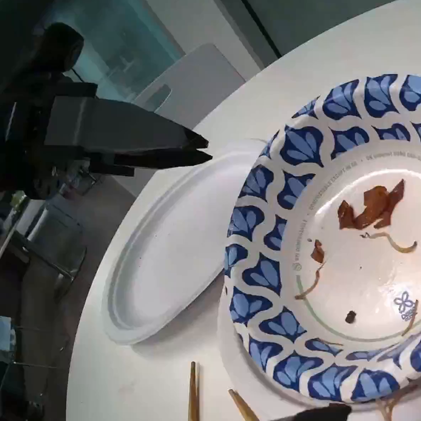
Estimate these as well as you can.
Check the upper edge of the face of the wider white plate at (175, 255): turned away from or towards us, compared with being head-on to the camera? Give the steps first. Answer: Normal (right, down, forward): x=-0.68, y=-0.62, z=-0.39
Result: away from us
